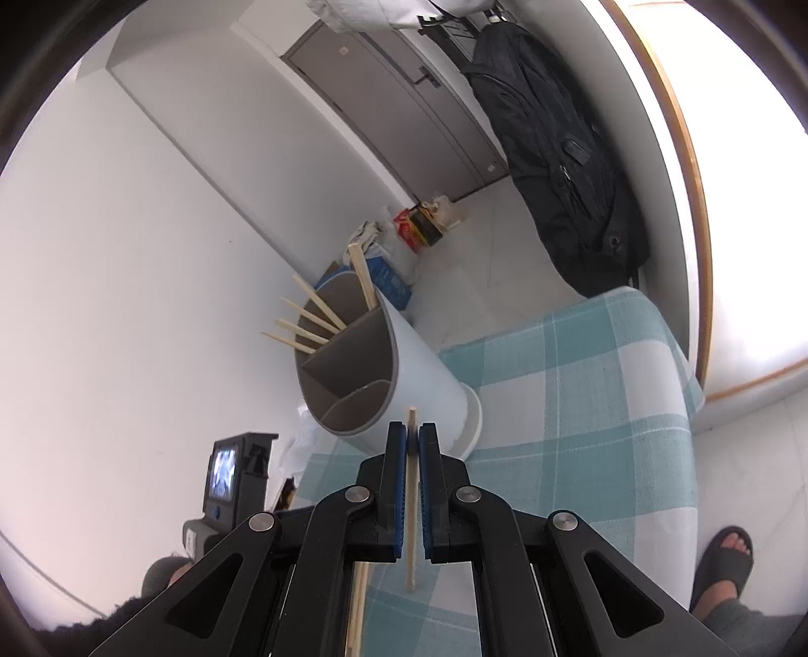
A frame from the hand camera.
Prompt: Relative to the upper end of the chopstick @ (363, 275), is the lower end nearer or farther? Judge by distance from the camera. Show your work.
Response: Ends: lower (374, 309); upper (352, 242)
Axis, upper to lower (right, down, forward): x=0.20, y=0.74, z=0.64
Result: farther

